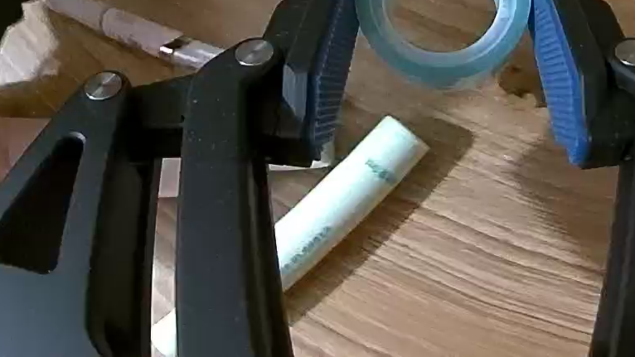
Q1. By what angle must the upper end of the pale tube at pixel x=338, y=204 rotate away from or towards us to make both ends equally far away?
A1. Turn it away from us by 7 degrees.

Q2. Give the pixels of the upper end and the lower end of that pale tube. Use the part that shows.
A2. x=406, y=127 and x=268, y=277

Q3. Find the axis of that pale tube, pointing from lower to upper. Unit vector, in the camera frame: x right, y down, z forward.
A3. [0.65, -0.76, -0.11]

